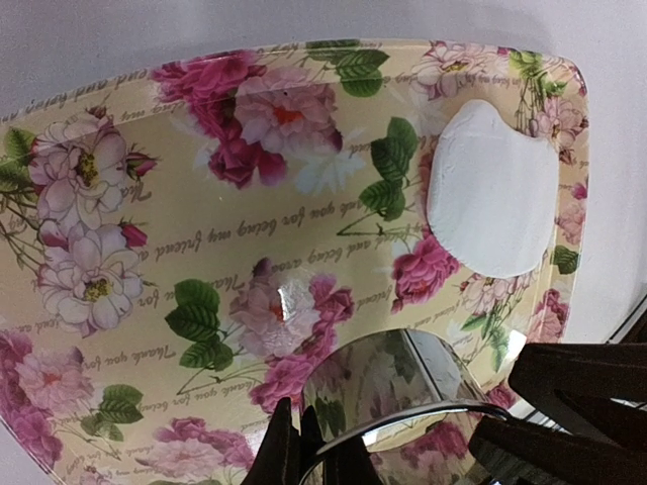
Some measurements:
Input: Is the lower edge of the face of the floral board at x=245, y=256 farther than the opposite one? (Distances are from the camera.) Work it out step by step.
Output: Normal (right, down, forward): (0.37, 0.27, -0.89)
Result: Yes
